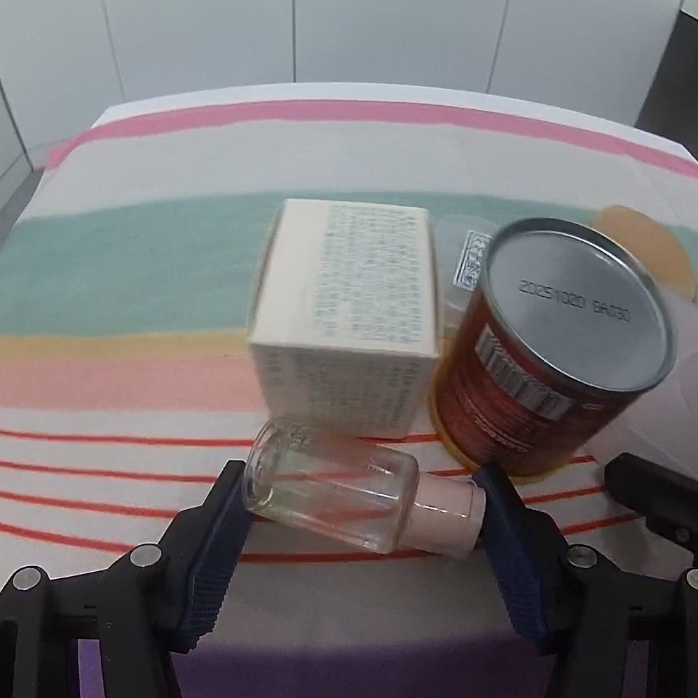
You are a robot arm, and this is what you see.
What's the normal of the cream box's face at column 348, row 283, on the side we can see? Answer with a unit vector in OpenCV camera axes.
x=0.03, y=-0.52, z=-0.85
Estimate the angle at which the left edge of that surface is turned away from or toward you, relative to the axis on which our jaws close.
Toward by 2°.
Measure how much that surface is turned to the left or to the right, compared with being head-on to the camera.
Right by 3°.
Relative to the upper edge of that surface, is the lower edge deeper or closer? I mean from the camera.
Closer.
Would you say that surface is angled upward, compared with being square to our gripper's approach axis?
Yes.
